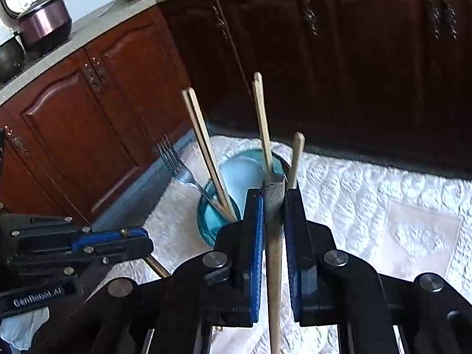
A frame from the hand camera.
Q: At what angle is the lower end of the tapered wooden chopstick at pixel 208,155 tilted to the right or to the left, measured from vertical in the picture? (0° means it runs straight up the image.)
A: To the right by 18 deg
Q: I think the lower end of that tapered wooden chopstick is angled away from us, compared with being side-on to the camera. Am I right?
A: Yep
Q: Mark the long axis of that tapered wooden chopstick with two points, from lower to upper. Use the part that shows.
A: 232,222 and 187,88
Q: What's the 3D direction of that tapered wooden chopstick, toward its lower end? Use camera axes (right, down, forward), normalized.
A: x=0.27, y=0.87, z=0.41
